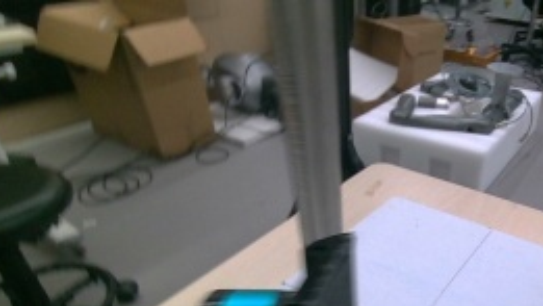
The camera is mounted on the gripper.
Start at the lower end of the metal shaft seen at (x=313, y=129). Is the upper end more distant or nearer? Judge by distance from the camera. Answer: Nearer.
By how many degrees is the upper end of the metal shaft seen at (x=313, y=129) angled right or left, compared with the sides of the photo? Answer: 5 degrees left.
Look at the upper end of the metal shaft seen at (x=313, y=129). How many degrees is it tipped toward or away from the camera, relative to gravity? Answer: 1 degree toward the camera.
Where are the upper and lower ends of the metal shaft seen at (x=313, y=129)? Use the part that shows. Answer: (x=301, y=0) and (x=323, y=243)
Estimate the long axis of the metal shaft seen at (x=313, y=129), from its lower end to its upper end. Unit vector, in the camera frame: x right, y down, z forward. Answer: x=-0.11, y=-0.91, z=-0.40
